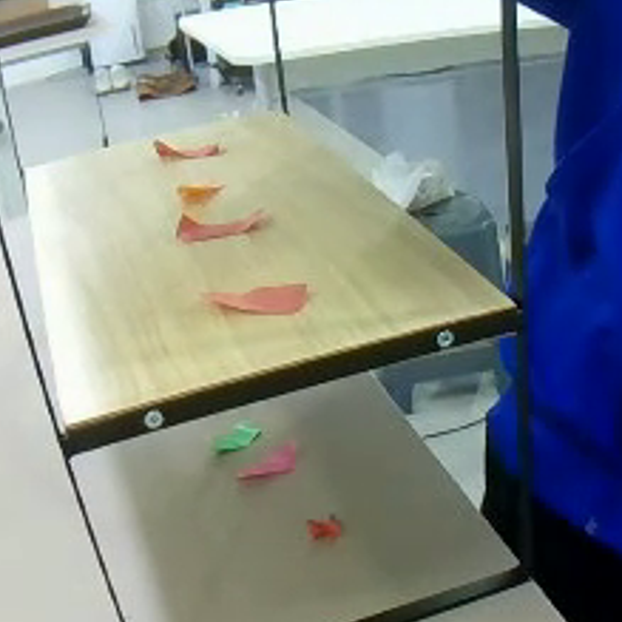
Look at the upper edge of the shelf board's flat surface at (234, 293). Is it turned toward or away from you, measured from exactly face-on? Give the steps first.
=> Normal (right, down, forward): [-0.13, -0.89, -0.44]
Result: Away.
